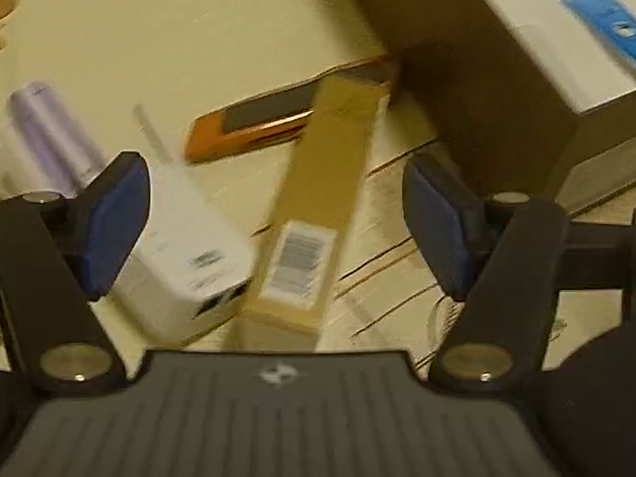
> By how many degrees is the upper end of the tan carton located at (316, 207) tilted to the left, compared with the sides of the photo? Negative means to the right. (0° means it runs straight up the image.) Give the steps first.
Ends: upper (361, 53); lower (268, 358)
Result: -17
